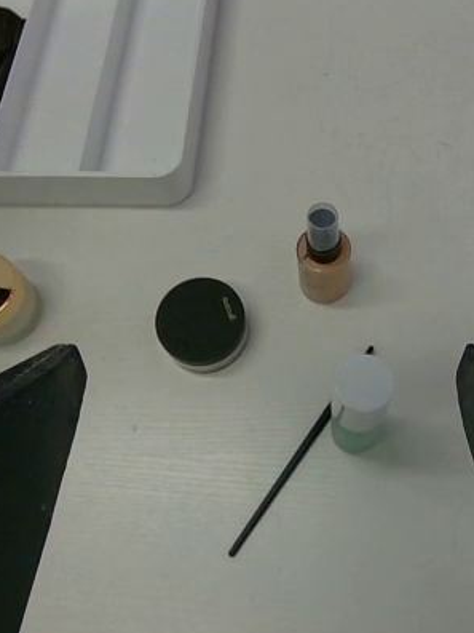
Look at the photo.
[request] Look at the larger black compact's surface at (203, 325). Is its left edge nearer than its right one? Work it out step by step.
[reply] Normal (right, down, forward): (-0.15, -0.28, -0.95)
Result: no
